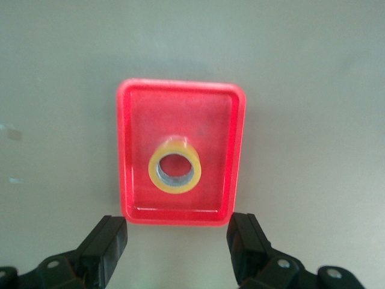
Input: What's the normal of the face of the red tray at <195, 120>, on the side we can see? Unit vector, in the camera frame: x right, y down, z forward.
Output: (0.02, 0.27, -0.96)
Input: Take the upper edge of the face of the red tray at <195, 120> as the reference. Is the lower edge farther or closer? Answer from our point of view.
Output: farther
